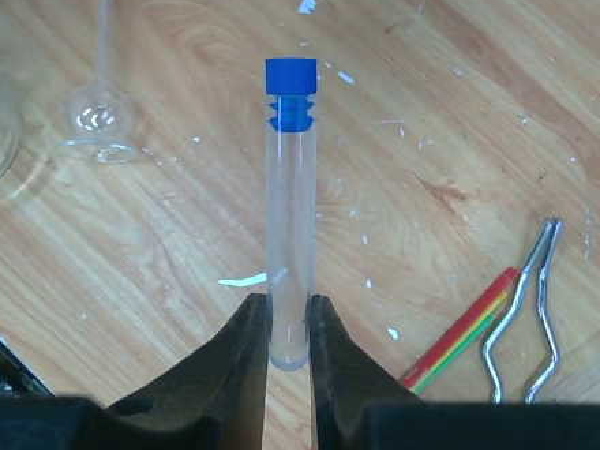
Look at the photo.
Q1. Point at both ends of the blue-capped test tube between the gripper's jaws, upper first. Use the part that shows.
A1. (294, 58) and (290, 370)

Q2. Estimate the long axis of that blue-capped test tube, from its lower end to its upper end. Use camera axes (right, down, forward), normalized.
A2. x=0.02, y=-0.94, z=-0.35

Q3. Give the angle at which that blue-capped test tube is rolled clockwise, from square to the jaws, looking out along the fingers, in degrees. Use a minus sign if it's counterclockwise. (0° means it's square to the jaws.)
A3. 2

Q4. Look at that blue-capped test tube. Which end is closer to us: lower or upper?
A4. upper

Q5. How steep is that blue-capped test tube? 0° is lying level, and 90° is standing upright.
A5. 24°

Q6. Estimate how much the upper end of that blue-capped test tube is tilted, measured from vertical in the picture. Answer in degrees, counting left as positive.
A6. -1

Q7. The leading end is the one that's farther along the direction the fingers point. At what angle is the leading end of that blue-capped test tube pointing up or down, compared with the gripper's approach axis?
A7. up by 63°

